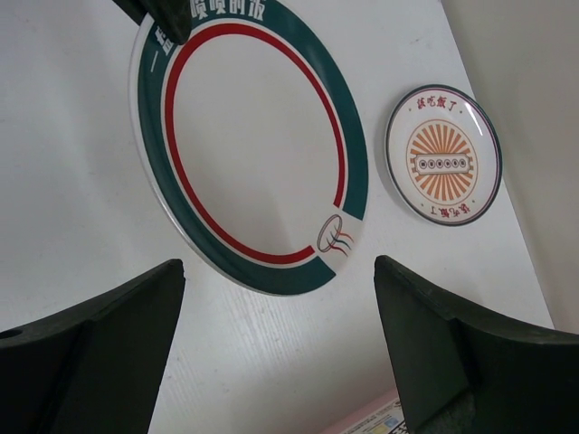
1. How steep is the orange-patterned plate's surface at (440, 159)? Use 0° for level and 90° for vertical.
0°
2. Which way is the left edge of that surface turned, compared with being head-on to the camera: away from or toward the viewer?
Toward the viewer
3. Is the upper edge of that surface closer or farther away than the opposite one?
Farther away
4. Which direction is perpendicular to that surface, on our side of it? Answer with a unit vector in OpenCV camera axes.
x=0.30, y=-0.10, z=-0.95
